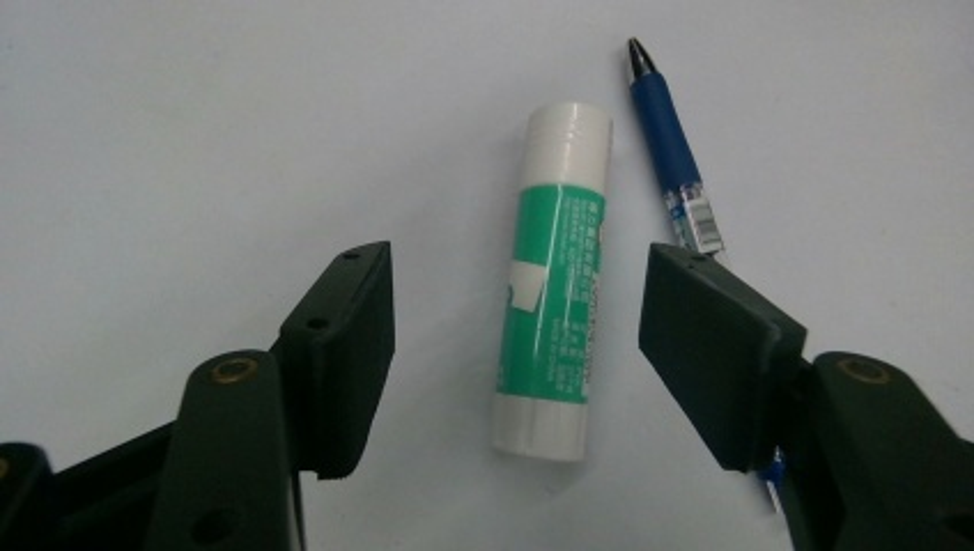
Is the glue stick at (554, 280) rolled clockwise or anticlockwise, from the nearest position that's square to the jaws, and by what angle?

clockwise by 10 degrees

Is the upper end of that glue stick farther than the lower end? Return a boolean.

true

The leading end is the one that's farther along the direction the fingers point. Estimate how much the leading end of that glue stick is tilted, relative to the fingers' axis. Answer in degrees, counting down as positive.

-61

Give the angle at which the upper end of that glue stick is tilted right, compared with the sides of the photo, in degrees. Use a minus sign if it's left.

7

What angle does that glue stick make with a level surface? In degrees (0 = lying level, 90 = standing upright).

0 degrees

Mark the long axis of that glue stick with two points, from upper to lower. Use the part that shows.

(576, 103) and (532, 457)

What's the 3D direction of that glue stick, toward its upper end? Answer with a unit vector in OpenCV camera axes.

x=0.15, y=-0.97, z=0.20

